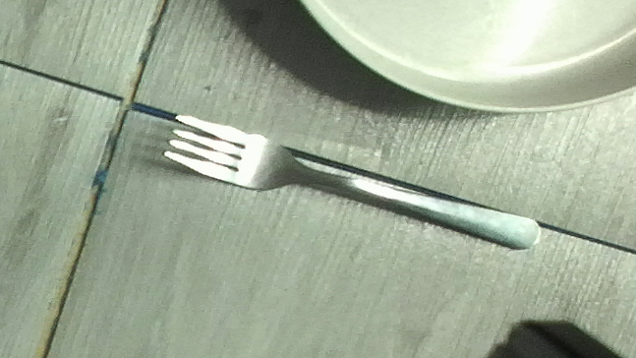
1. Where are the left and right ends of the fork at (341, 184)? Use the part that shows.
(168, 138) and (539, 237)
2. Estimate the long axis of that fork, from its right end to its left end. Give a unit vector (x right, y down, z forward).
(-0.87, -0.29, -0.41)
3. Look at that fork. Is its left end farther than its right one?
no
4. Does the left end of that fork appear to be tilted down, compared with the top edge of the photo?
no
